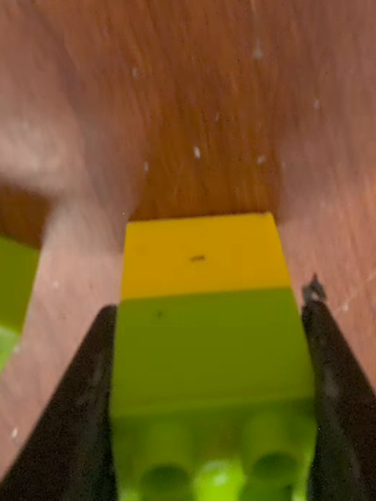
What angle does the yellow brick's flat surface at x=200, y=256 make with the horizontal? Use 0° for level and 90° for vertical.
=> 87 degrees.
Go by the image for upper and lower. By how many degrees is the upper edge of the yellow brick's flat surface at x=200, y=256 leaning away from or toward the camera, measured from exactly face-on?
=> Away by 49 degrees.
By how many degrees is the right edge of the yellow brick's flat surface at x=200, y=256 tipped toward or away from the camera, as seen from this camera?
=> Toward by 6 degrees.
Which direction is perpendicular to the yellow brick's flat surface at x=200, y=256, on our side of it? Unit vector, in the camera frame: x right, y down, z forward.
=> [-0.08, -0.75, -0.65]
